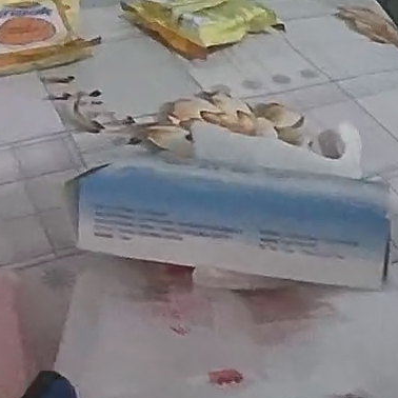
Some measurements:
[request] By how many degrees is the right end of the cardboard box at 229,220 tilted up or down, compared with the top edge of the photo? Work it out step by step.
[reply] Ends: right 390,239; left 68,200
Result: Down by 7 deg.
